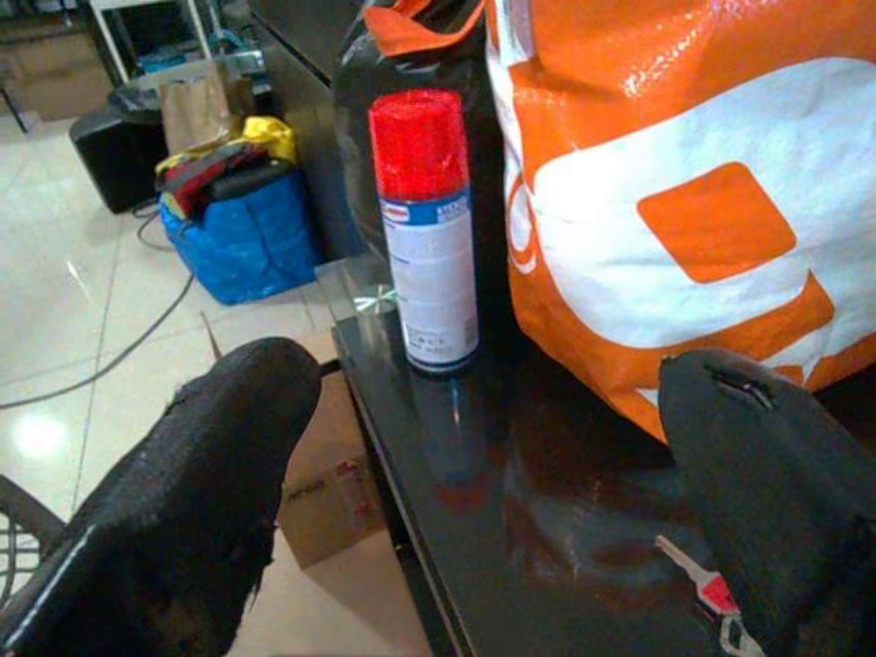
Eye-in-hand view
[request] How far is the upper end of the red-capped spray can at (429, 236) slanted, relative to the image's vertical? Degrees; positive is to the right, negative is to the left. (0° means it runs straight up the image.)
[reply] -5
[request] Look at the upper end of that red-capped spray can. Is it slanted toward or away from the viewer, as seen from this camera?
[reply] Toward the viewer
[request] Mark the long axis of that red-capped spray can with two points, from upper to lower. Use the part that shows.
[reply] (415, 90) and (441, 372)
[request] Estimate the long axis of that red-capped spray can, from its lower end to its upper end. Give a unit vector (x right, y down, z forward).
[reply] [-0.07, -0.80, -0.59]
